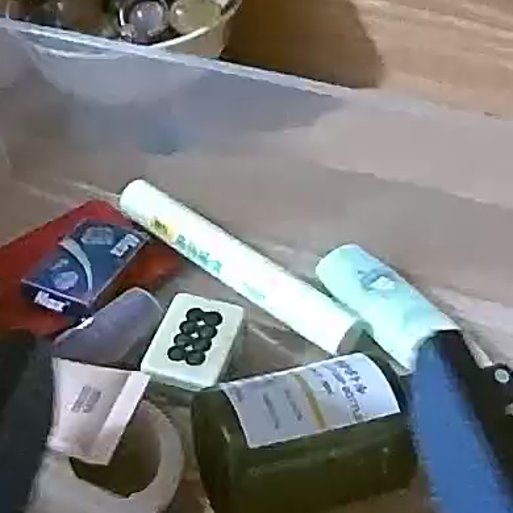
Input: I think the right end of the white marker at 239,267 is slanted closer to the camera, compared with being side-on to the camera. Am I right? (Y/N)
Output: Y
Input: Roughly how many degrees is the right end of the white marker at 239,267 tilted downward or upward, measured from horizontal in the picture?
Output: down by 34 degrees
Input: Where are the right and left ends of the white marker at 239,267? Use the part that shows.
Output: 355,345 and 124,187
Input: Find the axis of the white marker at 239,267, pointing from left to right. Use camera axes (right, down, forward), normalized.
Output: (0.75, 0.50, -0.43)
